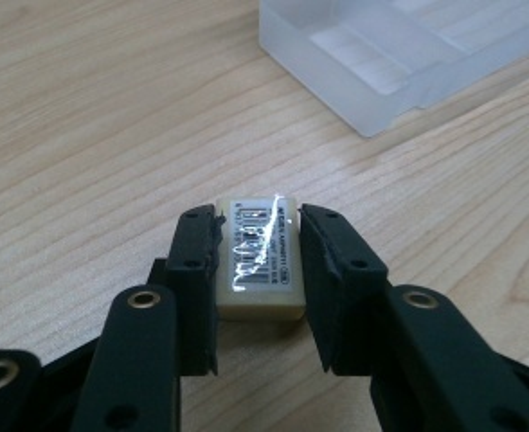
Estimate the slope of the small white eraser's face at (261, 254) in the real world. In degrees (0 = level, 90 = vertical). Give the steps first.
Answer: Normal (right, down, forward): (0.07, -0.51, -0.86)
Up: (0.07, -0.53, -0.84)
Result: 2 degrees.
